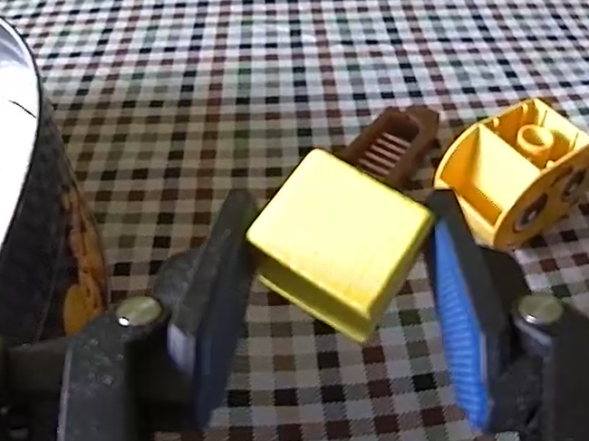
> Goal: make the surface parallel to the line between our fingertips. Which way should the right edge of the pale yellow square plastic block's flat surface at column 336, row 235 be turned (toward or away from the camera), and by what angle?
turn it away from the camera by 2 degrees
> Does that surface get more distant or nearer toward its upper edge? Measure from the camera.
more distant
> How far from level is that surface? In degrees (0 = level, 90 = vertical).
20 degrees
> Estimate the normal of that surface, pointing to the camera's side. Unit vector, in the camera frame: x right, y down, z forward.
[-0.09, -0.34, -0.94]
